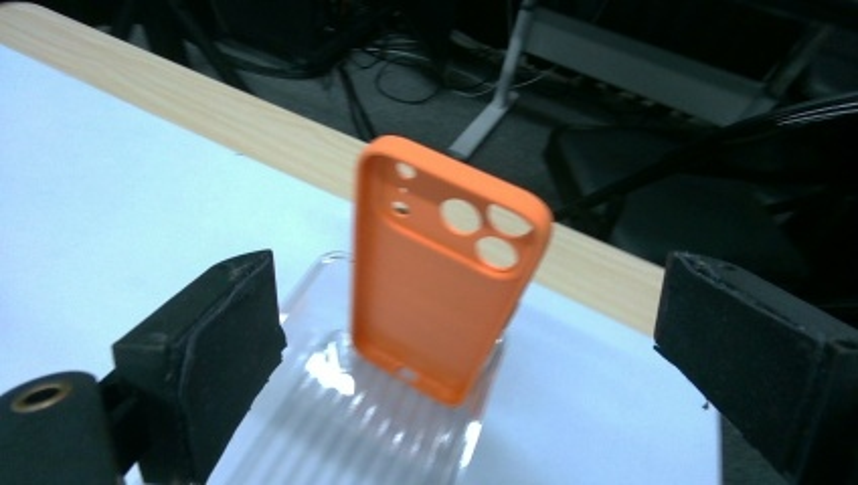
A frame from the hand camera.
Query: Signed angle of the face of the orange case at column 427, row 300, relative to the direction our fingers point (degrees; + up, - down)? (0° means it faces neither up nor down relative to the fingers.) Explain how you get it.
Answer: Normal (right, down, forward): (-0.44, 0.59, -0.68)
Fingers: (-0.01, -0.30, 0.95)
Result: -24
